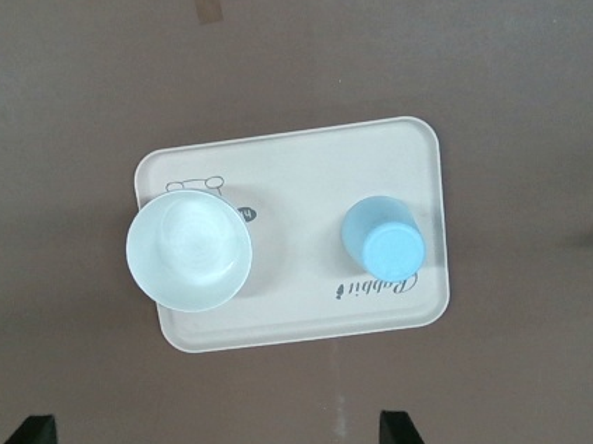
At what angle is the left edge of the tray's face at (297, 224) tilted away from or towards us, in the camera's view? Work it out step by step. Normal (right, down, forward): [0.04, 0.21, -0.98]
Result: Towards by 3°
